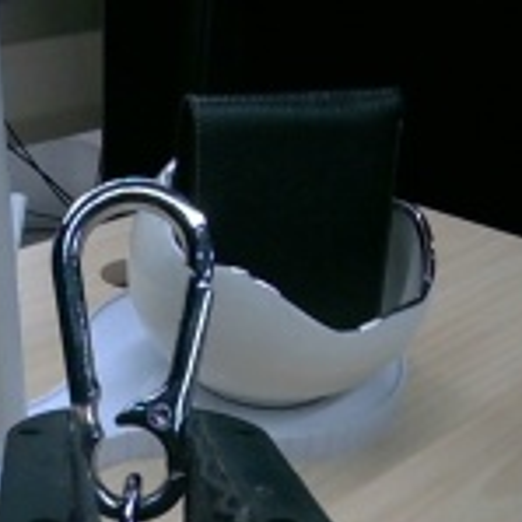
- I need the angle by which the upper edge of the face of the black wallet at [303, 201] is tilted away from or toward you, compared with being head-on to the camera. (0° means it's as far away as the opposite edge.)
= toward by 6 deg
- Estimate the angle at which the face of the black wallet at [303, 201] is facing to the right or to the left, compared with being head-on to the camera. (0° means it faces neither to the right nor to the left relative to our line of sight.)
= right by 26 deg
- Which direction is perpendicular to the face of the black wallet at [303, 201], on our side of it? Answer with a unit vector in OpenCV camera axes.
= (0.39, 0.16, -0.91)
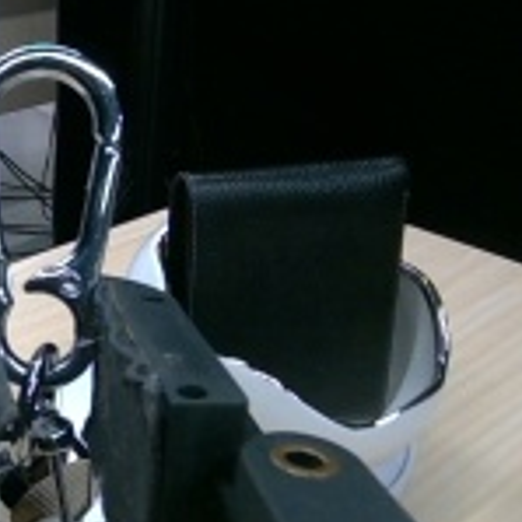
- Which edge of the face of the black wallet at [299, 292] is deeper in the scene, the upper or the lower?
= lower
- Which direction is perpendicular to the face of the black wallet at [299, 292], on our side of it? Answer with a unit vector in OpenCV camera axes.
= (0.45, 0.22, -0.86)
